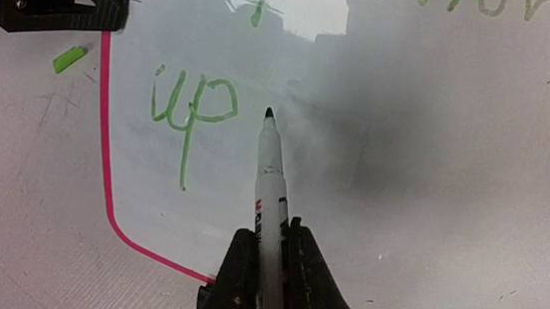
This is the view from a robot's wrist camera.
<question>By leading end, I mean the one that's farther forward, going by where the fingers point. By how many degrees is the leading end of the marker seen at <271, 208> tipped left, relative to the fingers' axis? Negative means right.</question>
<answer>0</answer>
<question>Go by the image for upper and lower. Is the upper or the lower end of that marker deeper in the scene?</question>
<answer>upper</answer>
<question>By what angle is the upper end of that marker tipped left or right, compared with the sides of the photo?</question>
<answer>0°</answer>
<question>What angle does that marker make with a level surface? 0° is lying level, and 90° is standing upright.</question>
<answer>26°</answer>
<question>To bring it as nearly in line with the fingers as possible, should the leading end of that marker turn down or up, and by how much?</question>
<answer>turn it down by 2°</answer>
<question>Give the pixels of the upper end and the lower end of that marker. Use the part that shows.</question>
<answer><270, 108> and <271, 308></answer>
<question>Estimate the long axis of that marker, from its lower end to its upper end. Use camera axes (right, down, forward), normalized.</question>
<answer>(-0.01, -0.68, 0.73)</answer>
